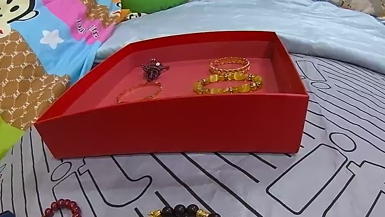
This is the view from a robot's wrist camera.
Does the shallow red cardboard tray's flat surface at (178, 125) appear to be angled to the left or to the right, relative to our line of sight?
to the left
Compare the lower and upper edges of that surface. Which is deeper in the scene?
the lower edge
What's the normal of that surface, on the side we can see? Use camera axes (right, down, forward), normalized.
(-0.18, 0.54, -0.82)
